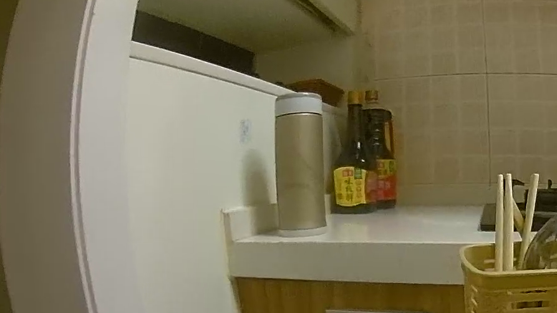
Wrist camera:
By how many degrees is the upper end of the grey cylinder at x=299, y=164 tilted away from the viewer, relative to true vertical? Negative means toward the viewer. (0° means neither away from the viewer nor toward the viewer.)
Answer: 2
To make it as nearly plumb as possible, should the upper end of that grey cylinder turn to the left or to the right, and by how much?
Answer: Turn it 3 deg left.
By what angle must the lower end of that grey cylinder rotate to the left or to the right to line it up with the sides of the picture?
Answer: Turn it 2 deg left.
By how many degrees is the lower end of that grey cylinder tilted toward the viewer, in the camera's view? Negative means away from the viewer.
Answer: 3
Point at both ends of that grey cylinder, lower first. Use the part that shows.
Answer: x=302, y=235 and x=298, y=93
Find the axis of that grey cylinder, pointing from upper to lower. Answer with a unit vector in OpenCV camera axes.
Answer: (0.04, 1.00, -0.07)
